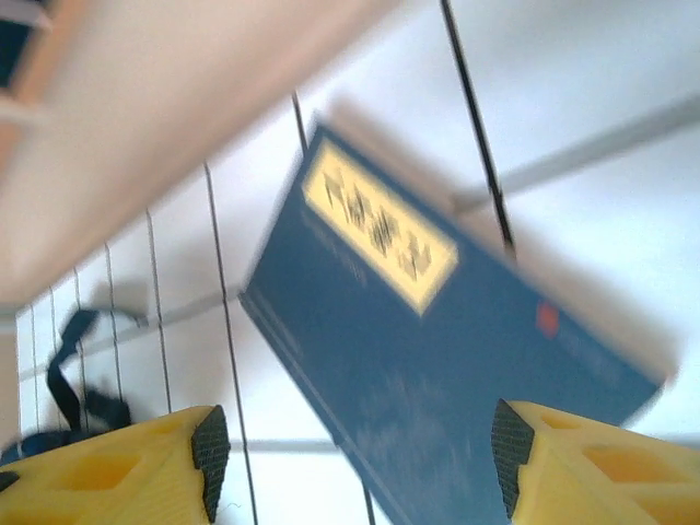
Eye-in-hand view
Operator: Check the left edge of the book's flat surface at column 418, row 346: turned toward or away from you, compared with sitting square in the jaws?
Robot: Away
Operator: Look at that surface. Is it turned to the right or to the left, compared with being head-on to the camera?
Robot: Left
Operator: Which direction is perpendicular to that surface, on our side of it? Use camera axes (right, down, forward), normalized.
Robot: (-0.66, 0.00, -0.75)
